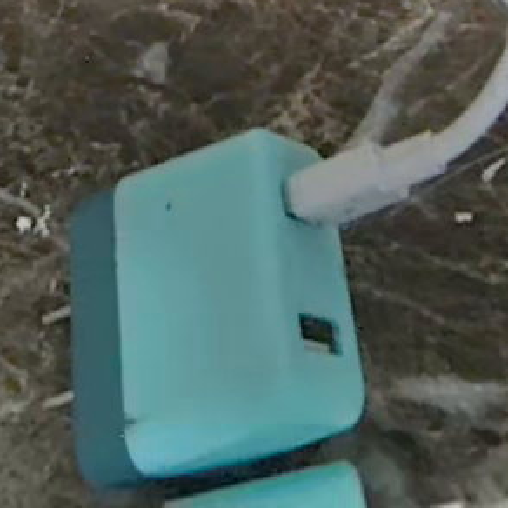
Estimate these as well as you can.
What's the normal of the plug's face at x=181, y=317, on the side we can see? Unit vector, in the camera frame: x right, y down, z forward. (-0.39, -0.12, -0.91)
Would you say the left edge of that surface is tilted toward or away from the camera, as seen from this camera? Away from the camera.
